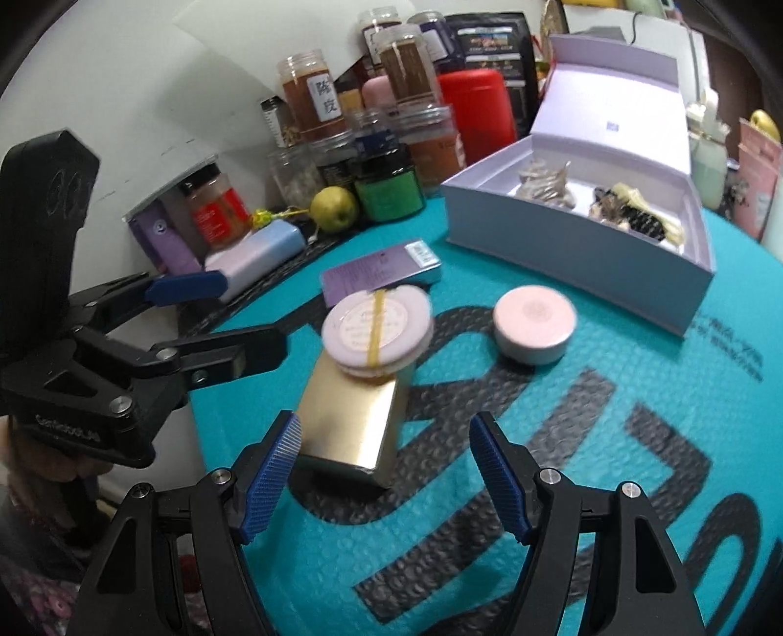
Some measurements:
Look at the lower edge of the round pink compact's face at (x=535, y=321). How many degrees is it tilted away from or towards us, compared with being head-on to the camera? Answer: towards us by 42 deg
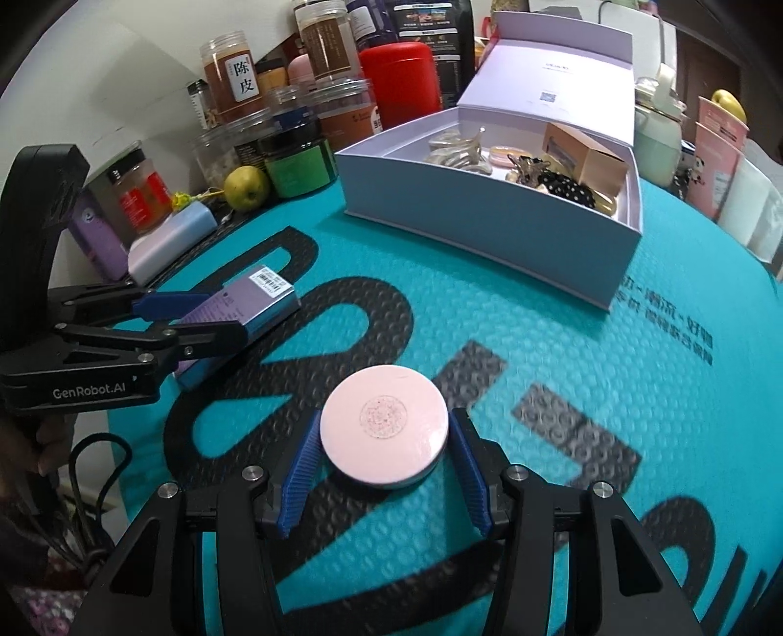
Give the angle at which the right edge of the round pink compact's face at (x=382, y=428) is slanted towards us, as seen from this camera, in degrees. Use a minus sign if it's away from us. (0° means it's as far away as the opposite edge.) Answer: 9
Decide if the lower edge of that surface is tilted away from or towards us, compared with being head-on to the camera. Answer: towards us
